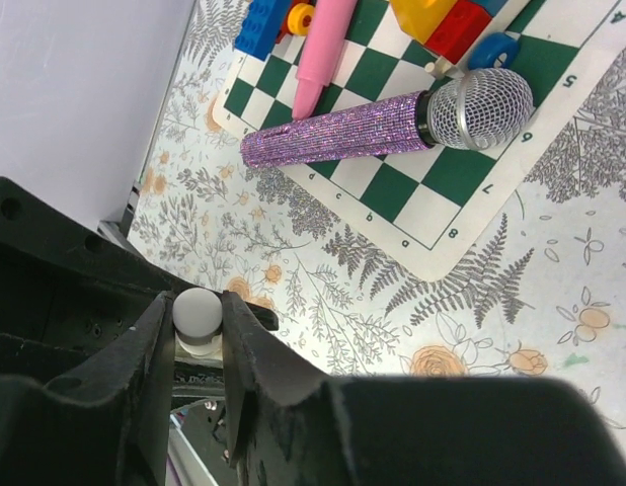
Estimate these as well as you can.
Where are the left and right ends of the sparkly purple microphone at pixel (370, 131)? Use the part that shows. (241, 152) and (532, 104)
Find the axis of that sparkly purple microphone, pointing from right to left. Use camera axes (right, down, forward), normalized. x=-0.76, y=-0.06, z=0.64
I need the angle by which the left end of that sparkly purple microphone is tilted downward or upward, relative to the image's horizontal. 10 deg down.
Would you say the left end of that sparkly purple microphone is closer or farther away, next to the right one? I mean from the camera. Farther away.
